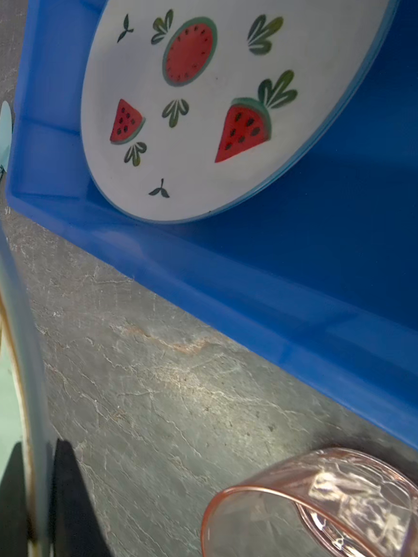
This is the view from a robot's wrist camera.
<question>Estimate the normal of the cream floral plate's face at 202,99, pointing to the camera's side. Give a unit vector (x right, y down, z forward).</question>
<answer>(-0.49, 0.05, -0.87)</answer>
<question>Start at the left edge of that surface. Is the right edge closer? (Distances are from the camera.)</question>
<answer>yes</answer>
